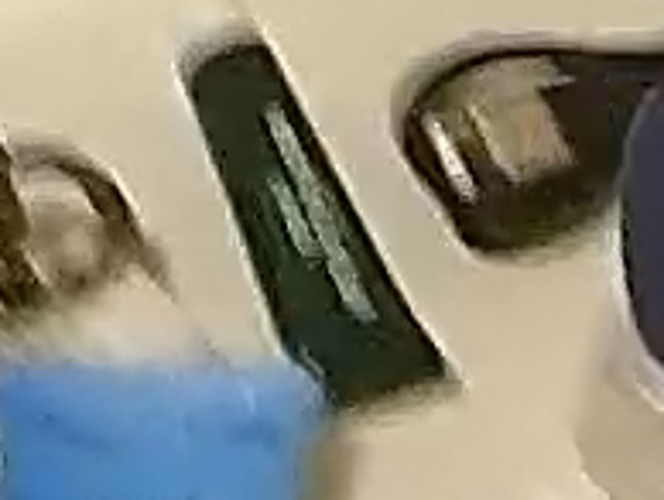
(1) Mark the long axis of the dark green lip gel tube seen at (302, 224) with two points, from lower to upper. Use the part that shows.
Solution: (388, 412) and (215, 36)
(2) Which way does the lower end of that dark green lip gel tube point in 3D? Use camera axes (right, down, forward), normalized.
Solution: (0.39, 0.82, -0.42)
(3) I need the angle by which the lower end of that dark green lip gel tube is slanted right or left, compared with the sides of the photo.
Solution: Right by 25 deg
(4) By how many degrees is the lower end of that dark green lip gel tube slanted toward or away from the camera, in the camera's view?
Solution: Toward by 26 deg
